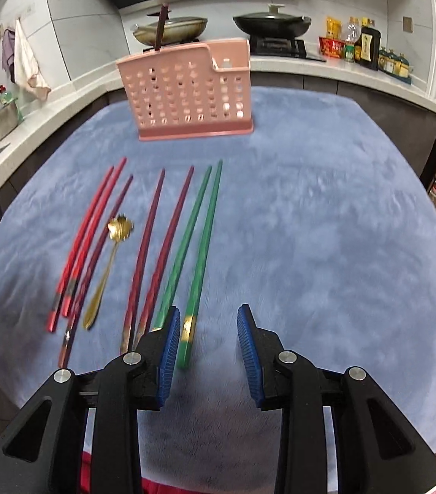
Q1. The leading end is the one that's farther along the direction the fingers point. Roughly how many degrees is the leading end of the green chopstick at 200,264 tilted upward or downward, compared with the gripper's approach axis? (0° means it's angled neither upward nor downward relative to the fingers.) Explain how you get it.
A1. Ends: upper 221,160; lower 180,368
Axis, lower to upper (right, down, forward): (0.12, -0.80, 0.59)
Fingers: (-0.04, -0.22, 0.97)
Result: 41° up

